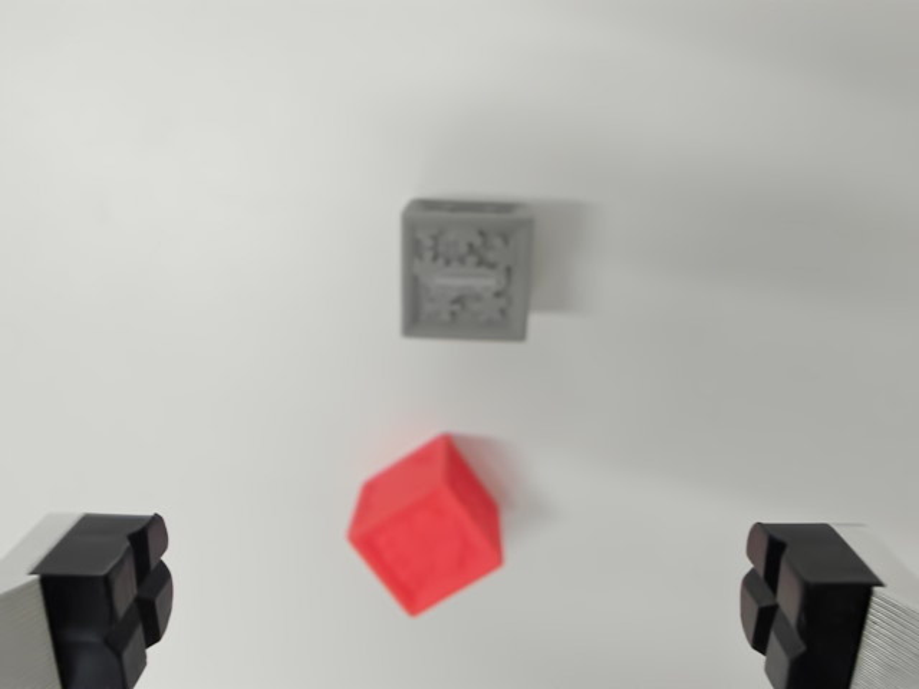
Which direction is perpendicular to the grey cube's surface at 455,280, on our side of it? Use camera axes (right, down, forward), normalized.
x=-0.01, y=0.26, z=-0.96

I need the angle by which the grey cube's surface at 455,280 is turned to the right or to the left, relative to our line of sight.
left by 1 degree

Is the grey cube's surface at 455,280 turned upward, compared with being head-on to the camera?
no

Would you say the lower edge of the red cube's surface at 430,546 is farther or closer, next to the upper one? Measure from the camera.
farther

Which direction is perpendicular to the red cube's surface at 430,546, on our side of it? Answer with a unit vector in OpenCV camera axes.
x=-0.05, y=0.24, z=-0.97

